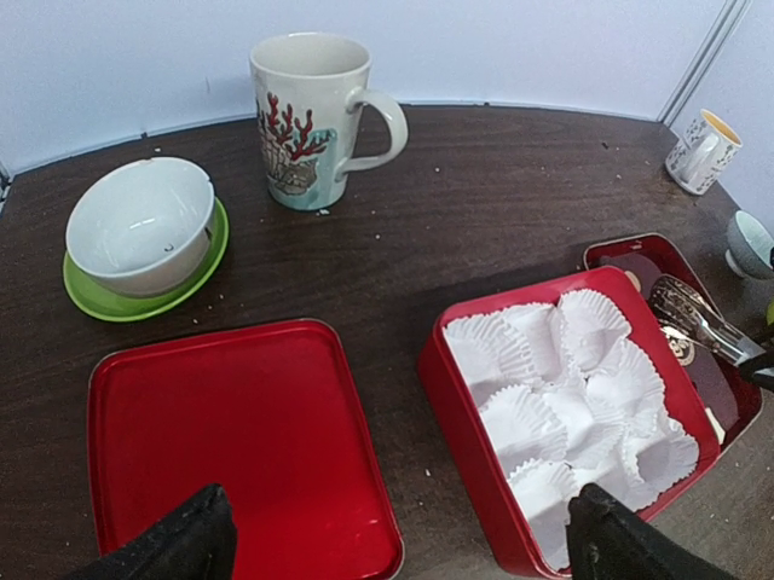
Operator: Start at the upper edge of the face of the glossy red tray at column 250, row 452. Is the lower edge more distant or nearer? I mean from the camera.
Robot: Nearer.
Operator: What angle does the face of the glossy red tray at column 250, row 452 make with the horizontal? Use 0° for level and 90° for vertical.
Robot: 0 deg.
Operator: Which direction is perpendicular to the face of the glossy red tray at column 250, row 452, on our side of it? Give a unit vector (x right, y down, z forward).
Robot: x=0.14, y=-0.57, z=-0.81
